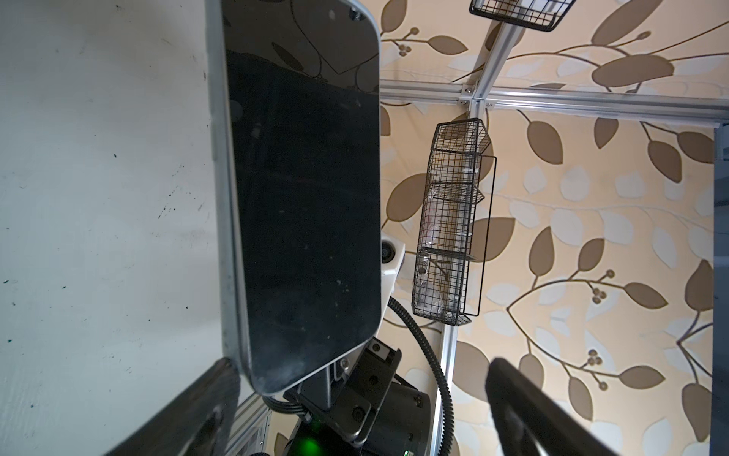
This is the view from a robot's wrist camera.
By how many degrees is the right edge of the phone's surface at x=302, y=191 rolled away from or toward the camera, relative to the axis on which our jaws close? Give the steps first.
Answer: Normal (right, down, forward): [0.71, 0.08, -0.70]
Line between the fingertips: [1.00, 0.00, 0.01]
Result: away by 44°
